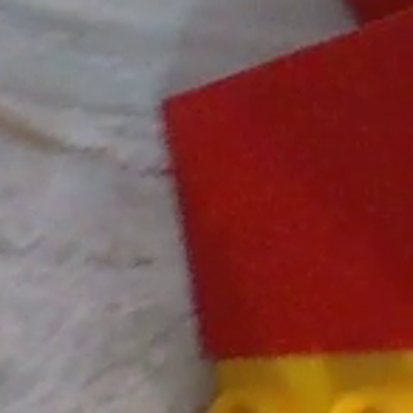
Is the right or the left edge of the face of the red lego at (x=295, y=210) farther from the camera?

left

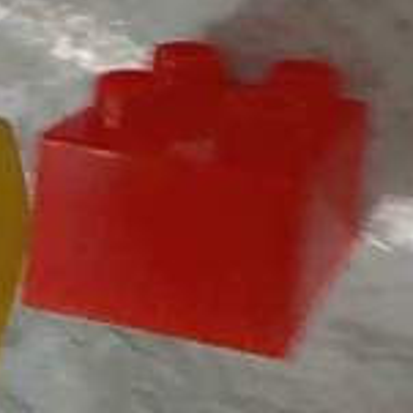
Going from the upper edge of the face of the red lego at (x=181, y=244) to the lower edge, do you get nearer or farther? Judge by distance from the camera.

farther

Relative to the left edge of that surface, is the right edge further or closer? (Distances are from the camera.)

closer

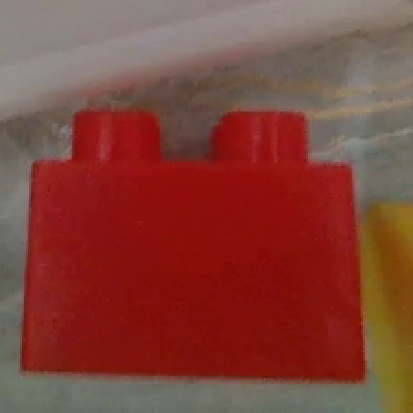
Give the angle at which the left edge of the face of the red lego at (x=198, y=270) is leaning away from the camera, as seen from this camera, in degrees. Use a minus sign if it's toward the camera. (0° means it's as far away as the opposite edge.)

-2

